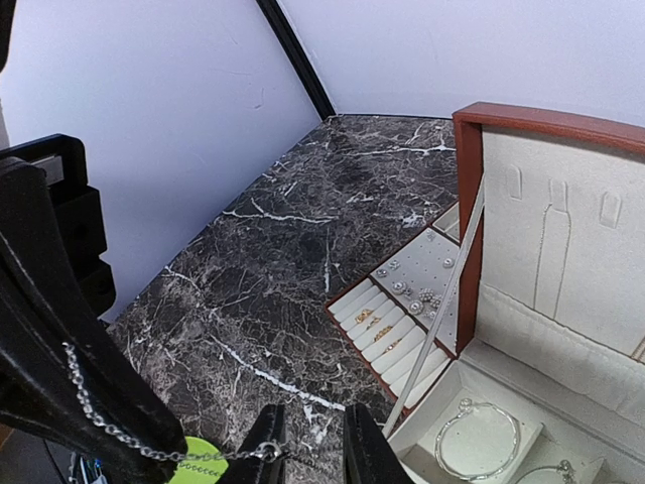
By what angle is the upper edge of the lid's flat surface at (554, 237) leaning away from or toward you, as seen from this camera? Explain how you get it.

Normal (right, down, forward): x=-0.76, y=0.50, z=-0.43
Result: toward by 31°

